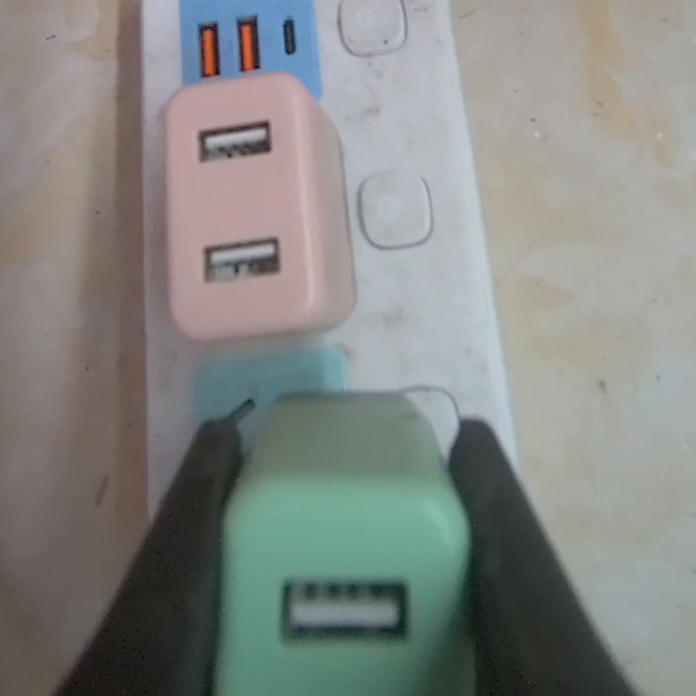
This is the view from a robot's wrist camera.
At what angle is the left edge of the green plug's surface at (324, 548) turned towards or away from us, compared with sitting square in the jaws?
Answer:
Towards us by 1°
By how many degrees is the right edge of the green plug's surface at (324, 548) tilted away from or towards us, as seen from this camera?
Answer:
0°
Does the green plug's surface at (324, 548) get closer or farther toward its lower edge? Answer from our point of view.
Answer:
Farther
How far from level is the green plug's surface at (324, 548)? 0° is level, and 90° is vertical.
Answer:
13°
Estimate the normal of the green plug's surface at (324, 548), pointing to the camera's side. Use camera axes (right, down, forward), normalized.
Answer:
[0.02, 0.20, -0.98]
